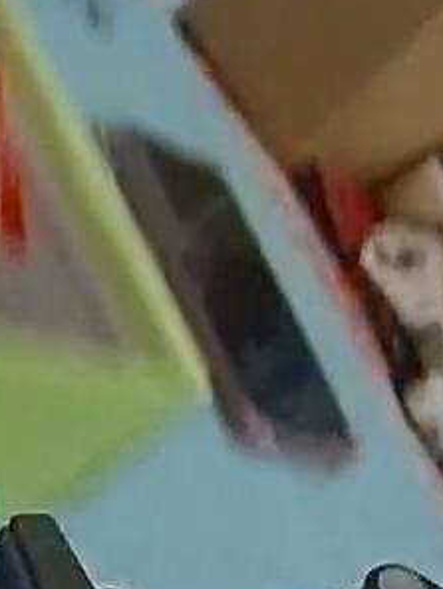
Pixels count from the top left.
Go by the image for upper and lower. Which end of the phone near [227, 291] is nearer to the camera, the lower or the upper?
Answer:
the lower end
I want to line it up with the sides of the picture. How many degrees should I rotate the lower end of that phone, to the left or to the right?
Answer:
turn it 27 degrees to the left
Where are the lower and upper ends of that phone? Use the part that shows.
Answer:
[318, 476] and [131, 107]
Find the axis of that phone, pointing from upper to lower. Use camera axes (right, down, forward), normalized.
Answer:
[0.40, 0.79, -0.46]
